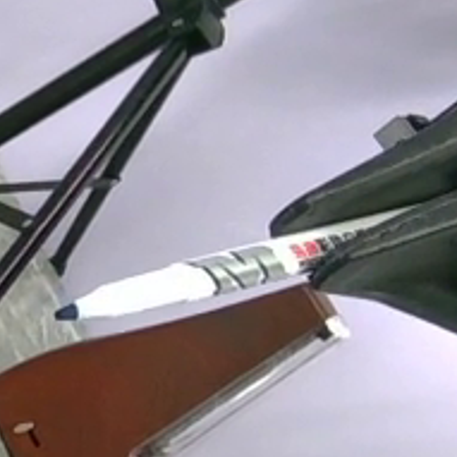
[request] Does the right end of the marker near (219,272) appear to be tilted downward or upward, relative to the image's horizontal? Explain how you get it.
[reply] Ends: right (406,221); left (56,318)
Result: Up.
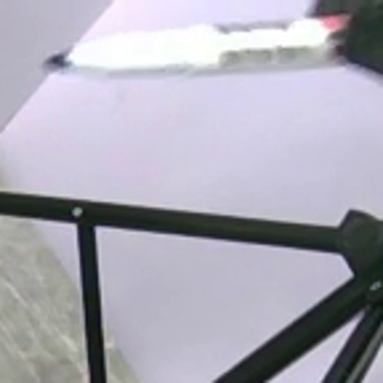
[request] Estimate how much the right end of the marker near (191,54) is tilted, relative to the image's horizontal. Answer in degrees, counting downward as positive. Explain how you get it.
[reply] Ends: right (343,47); left (46,60)
Result: -3
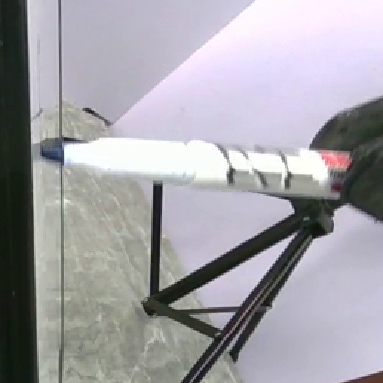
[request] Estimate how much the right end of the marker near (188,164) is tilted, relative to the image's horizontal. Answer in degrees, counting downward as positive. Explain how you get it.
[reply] Ends: right (347,179); left (41,151)
Result: 5
